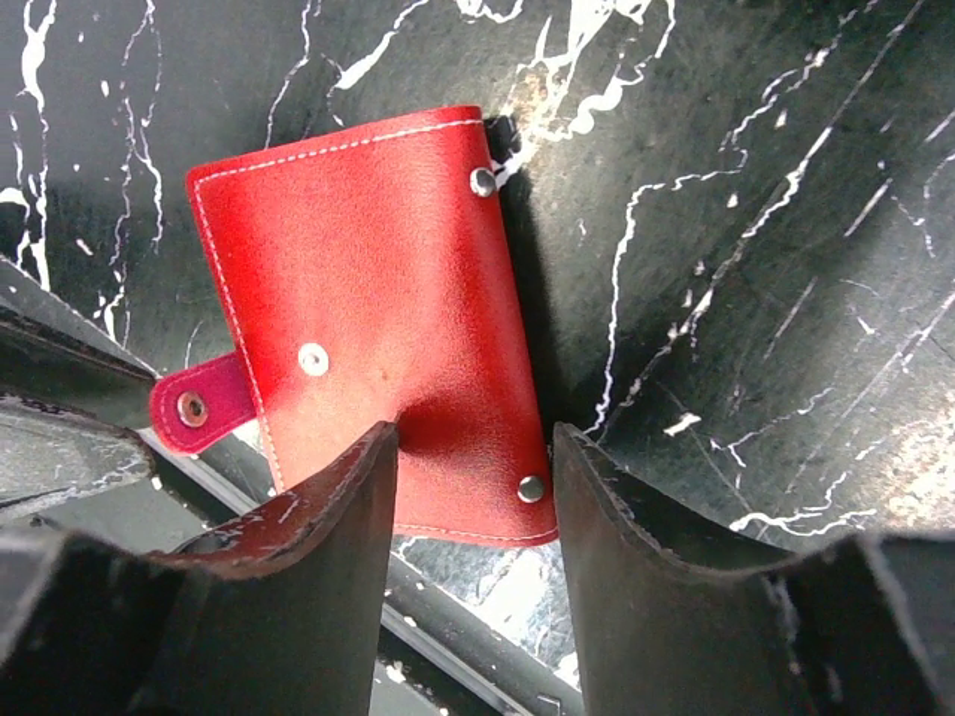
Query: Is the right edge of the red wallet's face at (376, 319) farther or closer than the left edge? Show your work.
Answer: Normal (right, down, forward): (-0.37, 0.31, -0.87)
Result: Closer
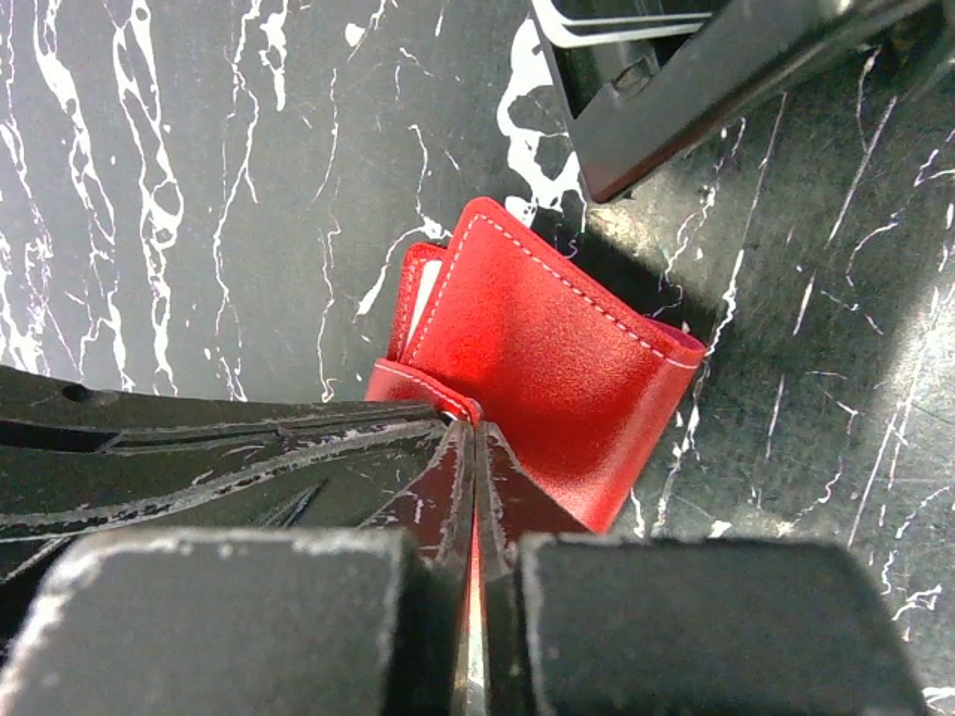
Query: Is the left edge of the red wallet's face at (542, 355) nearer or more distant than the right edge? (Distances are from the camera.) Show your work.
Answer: Normal (right, down, forward): (-0.57, 0.24, -0.78)
Result: More distant
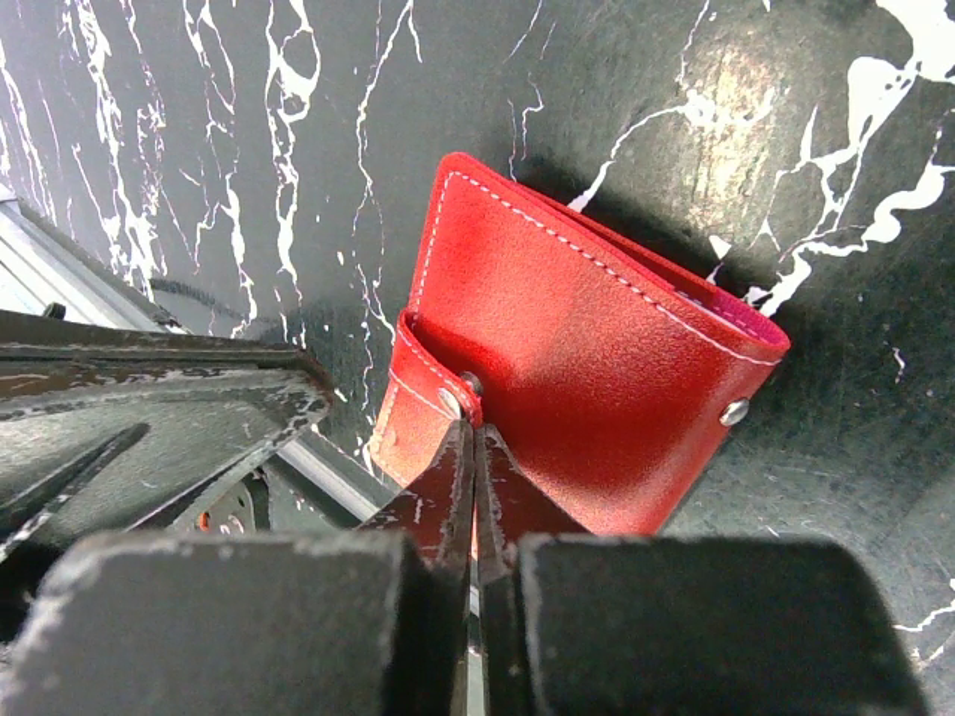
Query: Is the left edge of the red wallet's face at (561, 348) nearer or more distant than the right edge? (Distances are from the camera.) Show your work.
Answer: Normal (right, down, forward): (-0.62, 0.34, -0.70)
Result: More distant
